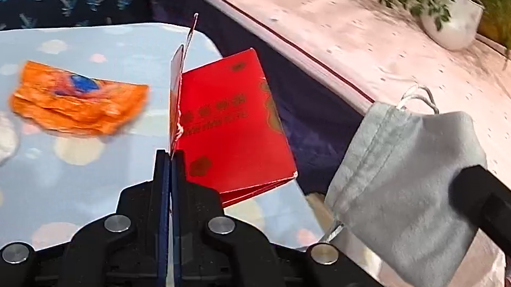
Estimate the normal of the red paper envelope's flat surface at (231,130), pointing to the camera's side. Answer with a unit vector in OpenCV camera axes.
[-0.16, -0.50, -0.85]
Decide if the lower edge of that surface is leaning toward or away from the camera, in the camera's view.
Toward
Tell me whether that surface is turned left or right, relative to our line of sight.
Left
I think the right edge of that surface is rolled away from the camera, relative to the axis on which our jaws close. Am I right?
No
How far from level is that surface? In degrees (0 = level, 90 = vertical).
29°
